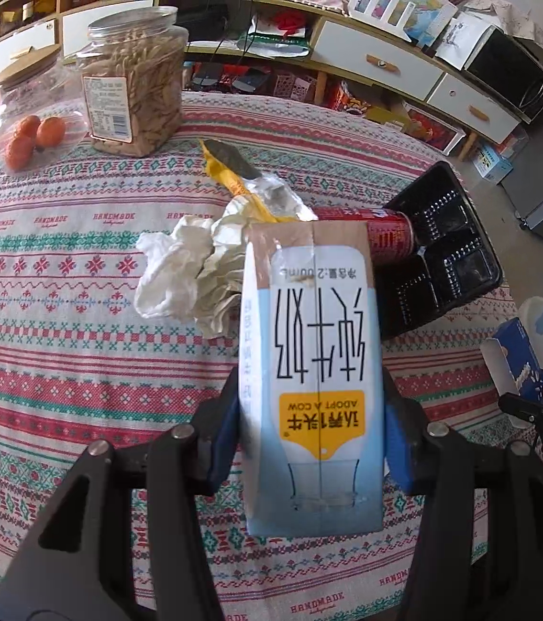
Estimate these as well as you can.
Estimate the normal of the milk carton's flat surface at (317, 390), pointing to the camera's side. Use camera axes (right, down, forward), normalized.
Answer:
[-0.12, -0.25, -0.96]
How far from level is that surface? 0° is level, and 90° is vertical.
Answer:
20 deg
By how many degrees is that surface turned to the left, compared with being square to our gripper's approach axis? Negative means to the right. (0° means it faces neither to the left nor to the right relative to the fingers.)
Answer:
1
